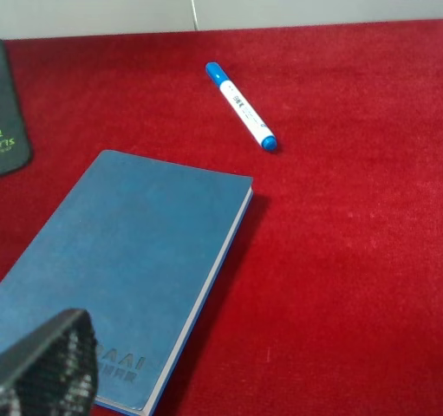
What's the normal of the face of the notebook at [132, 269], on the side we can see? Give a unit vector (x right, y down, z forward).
x=-0.14, y=-0.64, z=-0.75

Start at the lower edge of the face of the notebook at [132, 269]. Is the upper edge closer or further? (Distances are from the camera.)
Further

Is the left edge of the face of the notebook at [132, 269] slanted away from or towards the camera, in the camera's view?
Away

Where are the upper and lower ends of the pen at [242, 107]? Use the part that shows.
[208, 63] and [274, 149]

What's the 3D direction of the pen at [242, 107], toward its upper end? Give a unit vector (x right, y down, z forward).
x=-0.40, y=-0.67, z=0.62

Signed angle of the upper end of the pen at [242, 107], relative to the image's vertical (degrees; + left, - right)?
37

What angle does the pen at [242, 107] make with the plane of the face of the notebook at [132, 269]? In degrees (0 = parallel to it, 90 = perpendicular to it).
1°

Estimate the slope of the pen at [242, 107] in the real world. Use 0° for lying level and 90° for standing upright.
0°

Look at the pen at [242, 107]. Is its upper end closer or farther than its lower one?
Farther

